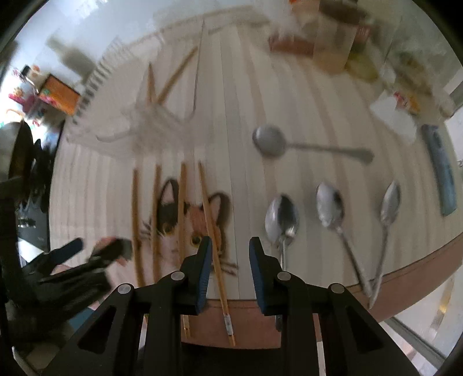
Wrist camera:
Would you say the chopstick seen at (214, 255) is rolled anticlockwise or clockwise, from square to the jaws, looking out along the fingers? Anticlockwise
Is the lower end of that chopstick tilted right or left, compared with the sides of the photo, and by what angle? 10 degrees right
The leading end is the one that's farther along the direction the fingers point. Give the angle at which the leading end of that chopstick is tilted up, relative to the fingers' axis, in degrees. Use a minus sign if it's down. 65
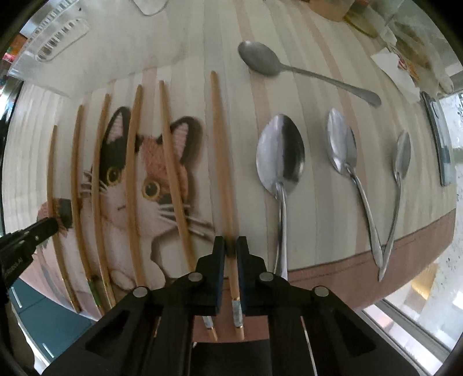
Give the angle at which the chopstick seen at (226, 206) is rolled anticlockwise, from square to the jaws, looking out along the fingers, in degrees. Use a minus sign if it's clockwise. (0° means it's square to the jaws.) 6
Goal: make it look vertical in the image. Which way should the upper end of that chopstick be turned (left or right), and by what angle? Turn it 5 degrees right
